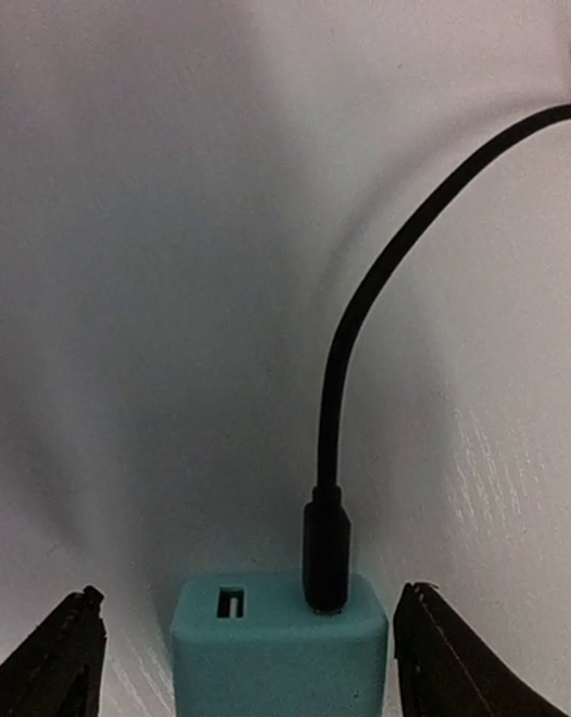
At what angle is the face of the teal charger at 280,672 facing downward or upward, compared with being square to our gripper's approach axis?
24 degrees upward
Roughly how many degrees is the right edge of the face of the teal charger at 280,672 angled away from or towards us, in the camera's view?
4 degrees away from us
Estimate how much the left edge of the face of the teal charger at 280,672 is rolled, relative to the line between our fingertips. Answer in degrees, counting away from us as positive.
0
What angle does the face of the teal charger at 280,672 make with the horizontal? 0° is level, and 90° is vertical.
2 degrees
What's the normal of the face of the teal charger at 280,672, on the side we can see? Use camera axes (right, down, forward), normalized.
(0.07, 0.03, -1.00)
